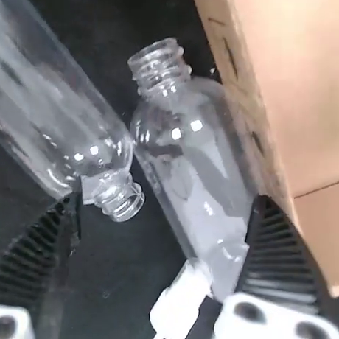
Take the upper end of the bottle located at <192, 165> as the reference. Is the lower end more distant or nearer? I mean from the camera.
More distant
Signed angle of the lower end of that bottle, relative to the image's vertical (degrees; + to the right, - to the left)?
18
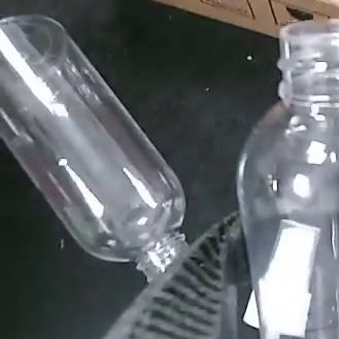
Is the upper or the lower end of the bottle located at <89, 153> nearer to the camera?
The lower end
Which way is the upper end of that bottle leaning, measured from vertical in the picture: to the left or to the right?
To the left
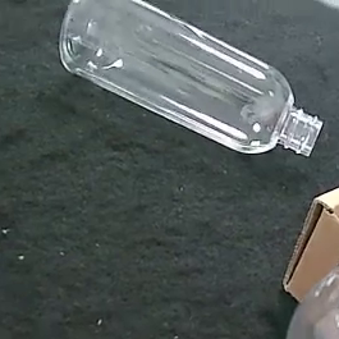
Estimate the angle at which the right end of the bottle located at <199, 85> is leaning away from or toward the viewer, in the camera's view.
Toward the viewer by 8°
